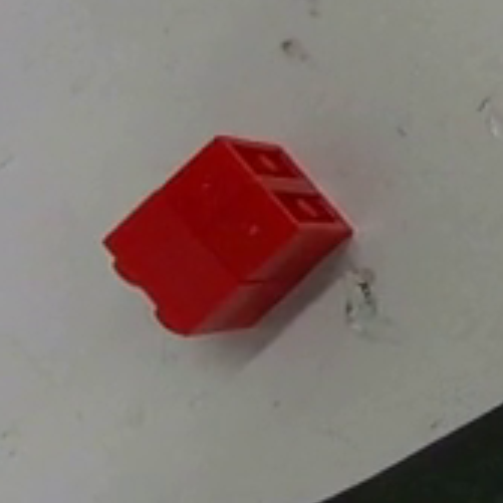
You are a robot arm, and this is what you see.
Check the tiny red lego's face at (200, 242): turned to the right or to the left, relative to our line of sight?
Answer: To the left
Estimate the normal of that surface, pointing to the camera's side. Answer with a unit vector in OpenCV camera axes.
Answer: [-0.44, 0.01, -0.90]
